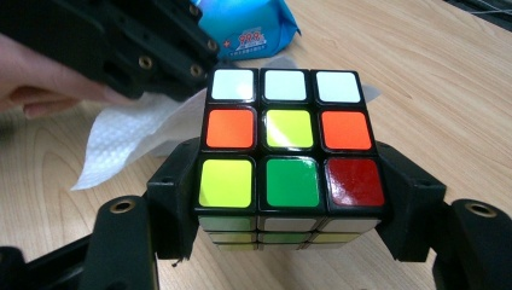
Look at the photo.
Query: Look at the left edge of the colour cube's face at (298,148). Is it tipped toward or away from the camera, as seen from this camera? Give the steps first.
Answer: Normal (right, down, forward): (0.12, -0.36, -0.93)
Result: toward the camera
